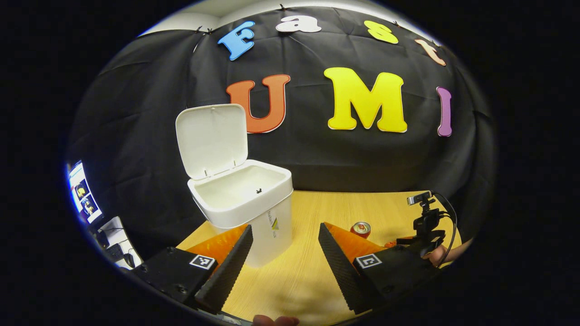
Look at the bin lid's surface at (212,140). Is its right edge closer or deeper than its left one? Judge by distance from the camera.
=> deeper
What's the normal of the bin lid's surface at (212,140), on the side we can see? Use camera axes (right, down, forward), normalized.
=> (0.80, 0.23, -0.55)
